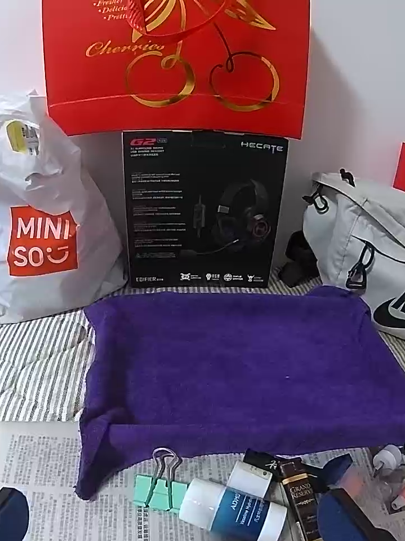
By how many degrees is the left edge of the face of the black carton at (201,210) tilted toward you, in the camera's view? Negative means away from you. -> 7
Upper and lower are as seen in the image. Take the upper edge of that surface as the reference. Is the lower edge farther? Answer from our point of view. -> Yep.
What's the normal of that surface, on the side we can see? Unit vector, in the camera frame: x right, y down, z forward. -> x=0.11, y=0.46, z=-0.88
